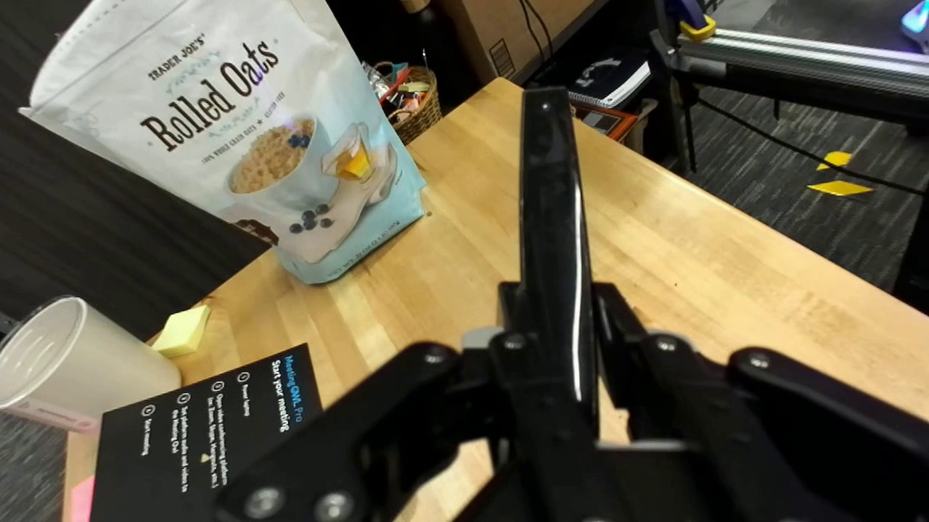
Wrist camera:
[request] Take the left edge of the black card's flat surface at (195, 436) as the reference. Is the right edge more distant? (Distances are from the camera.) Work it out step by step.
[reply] Normal (right, down, forward): [-0.10, -0.70, -0.70]
Result: no
